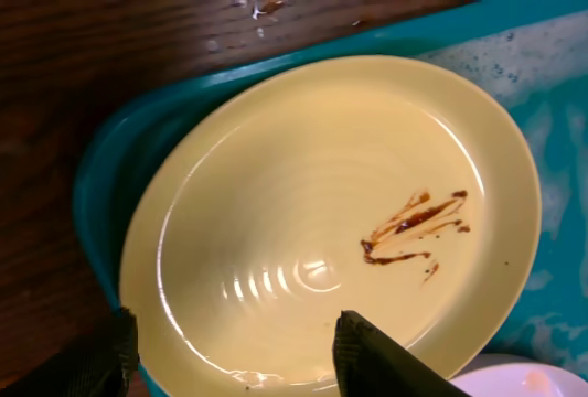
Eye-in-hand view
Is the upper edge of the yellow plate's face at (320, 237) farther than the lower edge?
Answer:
No.
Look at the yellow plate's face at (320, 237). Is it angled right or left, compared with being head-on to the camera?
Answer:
Right.
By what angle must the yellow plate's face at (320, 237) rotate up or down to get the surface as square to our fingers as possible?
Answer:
Turn it down by 4 deg.
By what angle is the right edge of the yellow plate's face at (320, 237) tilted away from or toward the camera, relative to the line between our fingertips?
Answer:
Away by 11 deg.
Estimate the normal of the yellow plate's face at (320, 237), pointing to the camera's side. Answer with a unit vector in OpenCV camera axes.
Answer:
x=0.32, y=0.37, z=-0.87
